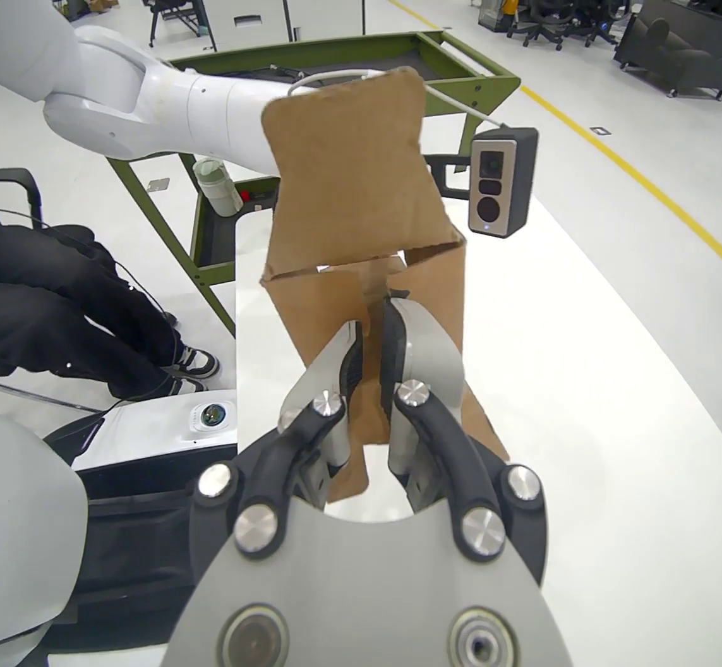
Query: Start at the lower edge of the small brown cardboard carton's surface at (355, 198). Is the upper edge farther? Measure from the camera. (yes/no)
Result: No.
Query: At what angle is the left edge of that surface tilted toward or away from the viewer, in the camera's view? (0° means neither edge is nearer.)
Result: 6° toward.
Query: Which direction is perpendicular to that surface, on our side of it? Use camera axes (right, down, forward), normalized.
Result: [0.12, 0.59, -0.80]
